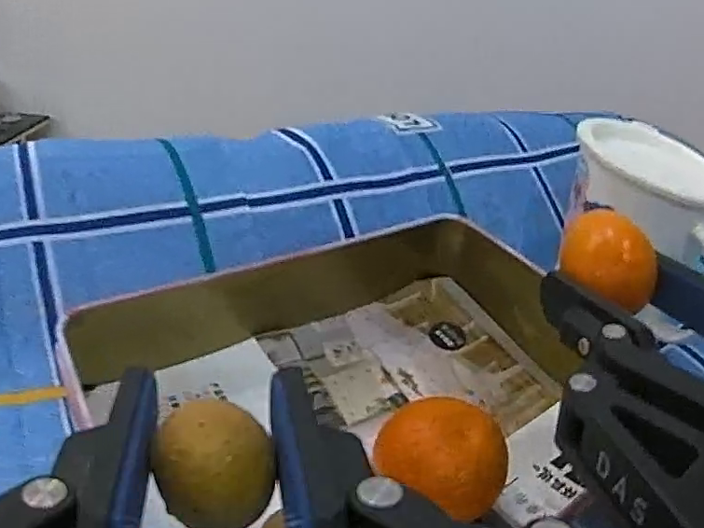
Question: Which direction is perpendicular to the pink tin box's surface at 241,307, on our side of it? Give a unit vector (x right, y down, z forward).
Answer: [0.59, 0.55, -0.59]

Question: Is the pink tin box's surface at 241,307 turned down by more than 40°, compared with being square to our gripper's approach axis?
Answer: no

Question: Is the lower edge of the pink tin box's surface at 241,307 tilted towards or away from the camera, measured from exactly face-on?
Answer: away

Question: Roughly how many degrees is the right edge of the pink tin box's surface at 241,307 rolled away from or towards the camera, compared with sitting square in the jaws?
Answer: 25° away

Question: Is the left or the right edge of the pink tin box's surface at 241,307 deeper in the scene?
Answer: right

